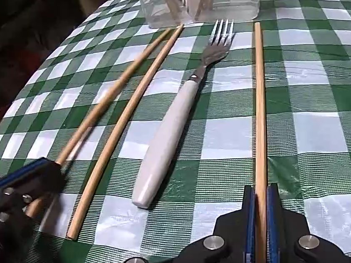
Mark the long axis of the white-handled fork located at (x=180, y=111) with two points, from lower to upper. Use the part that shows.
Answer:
(x=136, y=205) and (x=232, y=21)
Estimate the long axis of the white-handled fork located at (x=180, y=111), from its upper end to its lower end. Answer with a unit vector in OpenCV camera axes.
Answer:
x=-0.36, y=0.73, z=-0.59
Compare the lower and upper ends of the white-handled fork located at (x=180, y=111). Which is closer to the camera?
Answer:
The lower end
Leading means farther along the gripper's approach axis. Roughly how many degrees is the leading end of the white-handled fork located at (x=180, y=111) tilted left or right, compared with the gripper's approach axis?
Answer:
10 deg right
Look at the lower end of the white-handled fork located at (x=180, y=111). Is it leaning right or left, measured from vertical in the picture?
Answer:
Left
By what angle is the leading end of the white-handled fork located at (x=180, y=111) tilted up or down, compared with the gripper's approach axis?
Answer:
32 deg up
